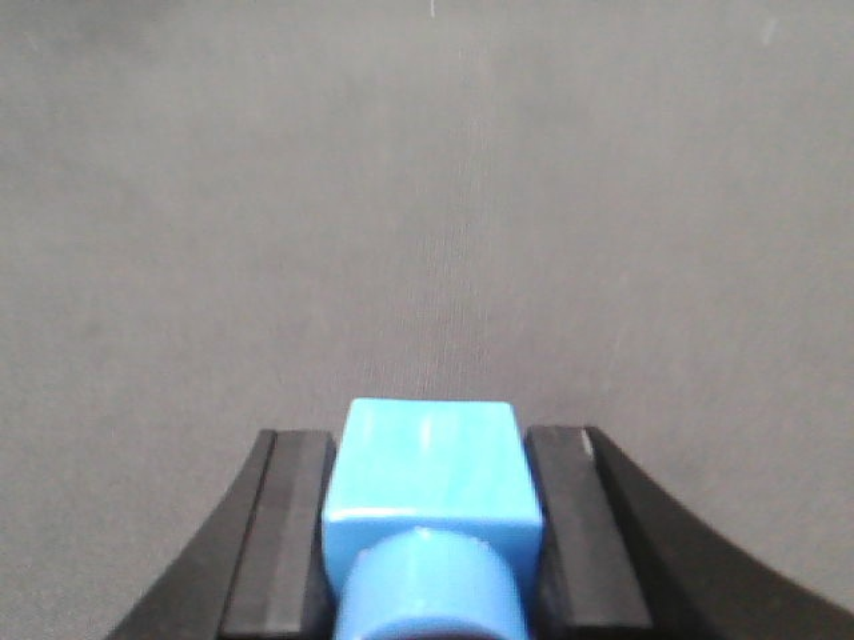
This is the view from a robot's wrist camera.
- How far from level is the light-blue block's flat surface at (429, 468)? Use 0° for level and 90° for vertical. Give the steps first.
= Normal (right, down, forward): x=0.06, y=-0.89, z=-0.45
Up: x=-0.08, y=-0.60, z=-0.79
Result: 27 degrees
